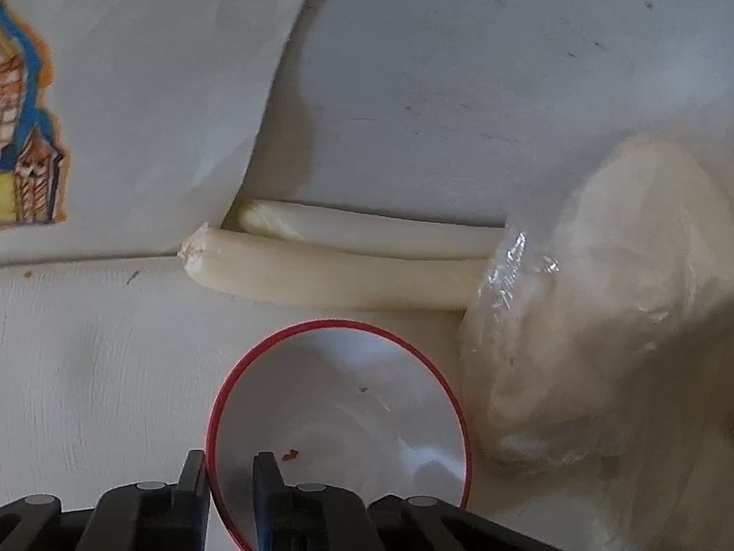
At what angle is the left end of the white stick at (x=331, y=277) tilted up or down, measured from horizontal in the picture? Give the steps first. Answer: Ends: left (x=178, y=262); right (x=483, y=296)
Result: 6° up
